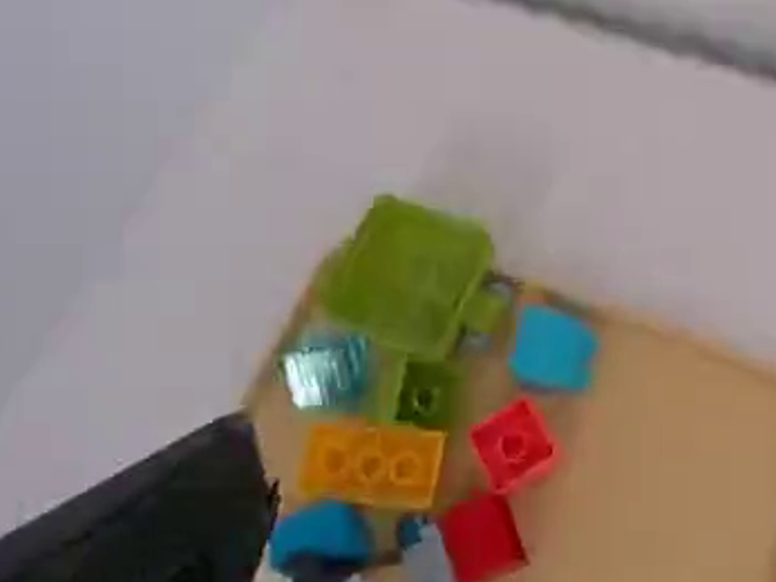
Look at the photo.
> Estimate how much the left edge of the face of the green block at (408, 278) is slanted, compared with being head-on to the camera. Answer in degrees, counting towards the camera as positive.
-19
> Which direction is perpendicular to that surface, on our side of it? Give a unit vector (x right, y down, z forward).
[-0.34, -0.21, -0.92]
